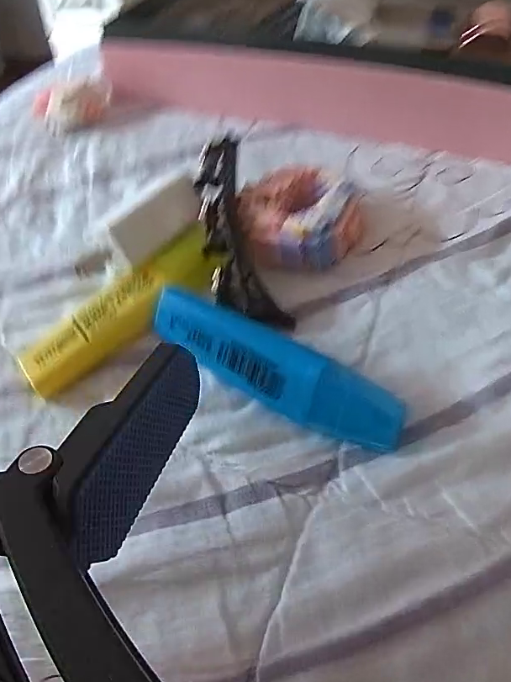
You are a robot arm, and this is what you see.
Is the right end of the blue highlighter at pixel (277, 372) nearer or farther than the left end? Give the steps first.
Ends: right (402, 436); left (158, 300)
Axis, left to right (right, down, forward): x=0.78, y=0.43, z=-0.46
Result: nearer
